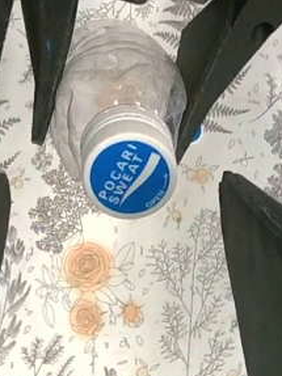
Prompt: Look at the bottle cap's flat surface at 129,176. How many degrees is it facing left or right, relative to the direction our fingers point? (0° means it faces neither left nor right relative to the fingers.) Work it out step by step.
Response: Normal (right, down, forward): (0.07, 0.40, -0.92)
Fingers: (-0.02, -0.84, 0.54)
Result: 3 degrees right.

